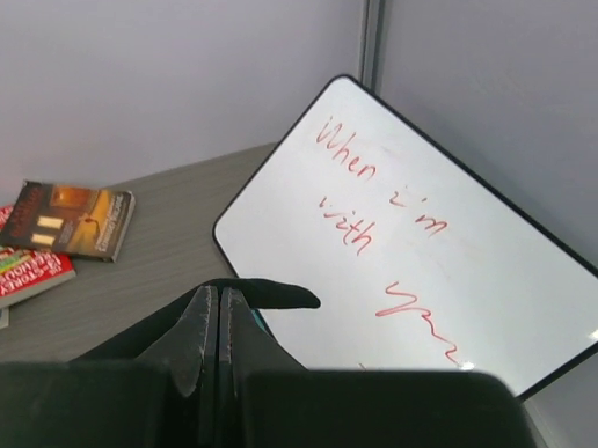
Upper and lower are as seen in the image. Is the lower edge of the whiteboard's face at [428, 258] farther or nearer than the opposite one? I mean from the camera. nearer
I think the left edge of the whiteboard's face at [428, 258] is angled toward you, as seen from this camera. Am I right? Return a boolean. false
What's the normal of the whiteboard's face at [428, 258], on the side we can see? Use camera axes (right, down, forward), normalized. [-0.57, -0.24, -0.79]
